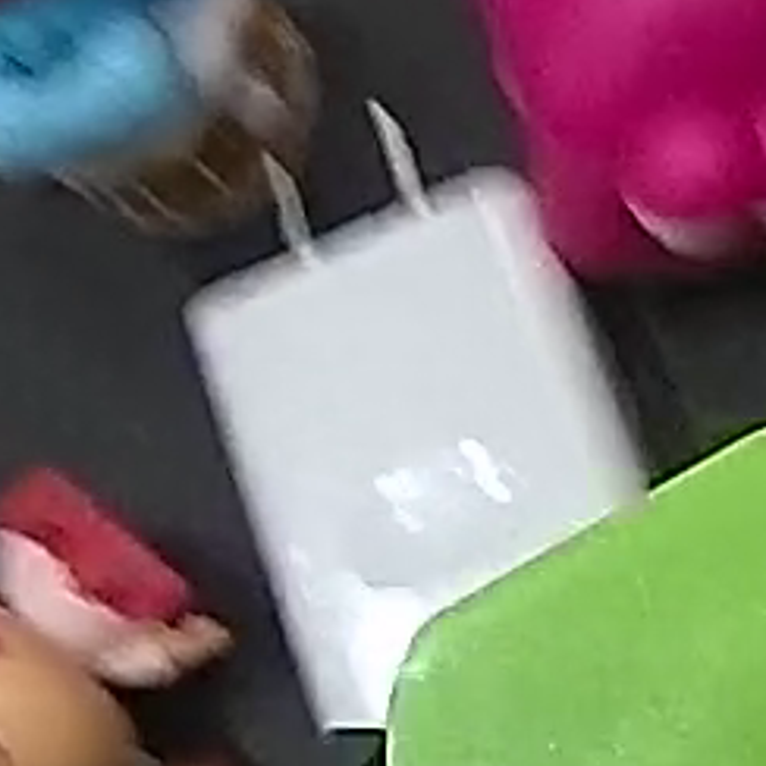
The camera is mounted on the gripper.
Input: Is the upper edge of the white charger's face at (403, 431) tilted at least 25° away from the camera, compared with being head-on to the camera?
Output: no
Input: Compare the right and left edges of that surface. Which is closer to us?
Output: the right edge
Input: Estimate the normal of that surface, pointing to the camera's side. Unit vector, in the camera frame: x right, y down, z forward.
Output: (-0.30, -0.26, -0.91)
